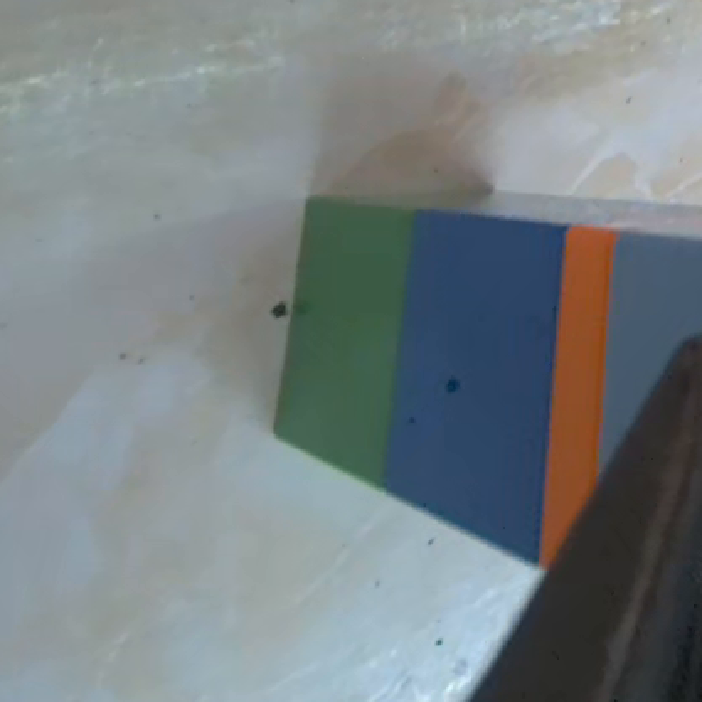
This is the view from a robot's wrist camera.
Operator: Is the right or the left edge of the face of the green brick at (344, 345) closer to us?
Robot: The right edge.
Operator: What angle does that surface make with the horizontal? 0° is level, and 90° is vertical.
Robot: 89°.
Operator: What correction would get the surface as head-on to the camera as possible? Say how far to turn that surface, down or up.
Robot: Turn it 5° up.
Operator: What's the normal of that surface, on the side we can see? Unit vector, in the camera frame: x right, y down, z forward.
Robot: [-0.92, 0.04, -0.39]
